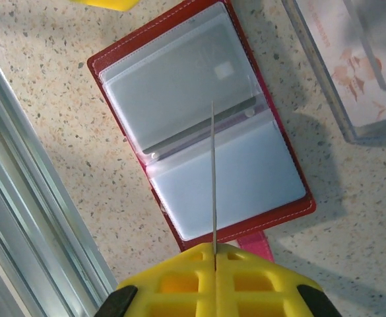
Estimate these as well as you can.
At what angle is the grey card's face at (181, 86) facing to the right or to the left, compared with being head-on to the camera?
16° left

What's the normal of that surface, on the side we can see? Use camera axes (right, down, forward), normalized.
x=-0.24, y=0.19, z=-0.95

